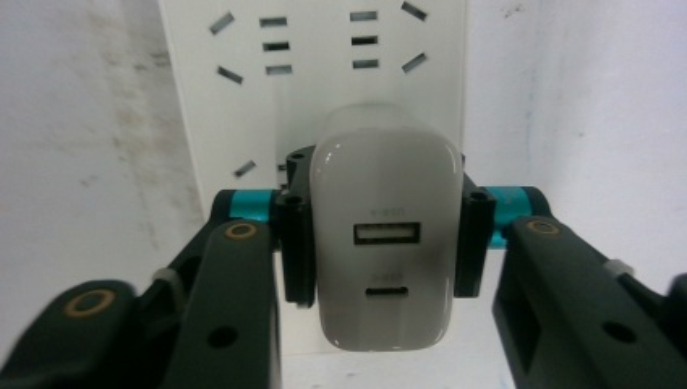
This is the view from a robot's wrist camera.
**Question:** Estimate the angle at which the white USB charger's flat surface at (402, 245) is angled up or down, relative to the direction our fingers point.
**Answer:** 2 deg down

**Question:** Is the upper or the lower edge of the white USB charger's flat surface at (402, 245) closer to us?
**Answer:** Upper

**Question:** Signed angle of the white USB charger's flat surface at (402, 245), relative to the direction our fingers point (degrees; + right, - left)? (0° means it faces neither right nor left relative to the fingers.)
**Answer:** 0

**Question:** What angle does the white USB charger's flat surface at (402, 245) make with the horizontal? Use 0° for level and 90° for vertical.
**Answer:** 2 deg

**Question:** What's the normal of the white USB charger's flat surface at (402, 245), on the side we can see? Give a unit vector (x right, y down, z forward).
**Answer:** [0.00, 0.35, -0.94]

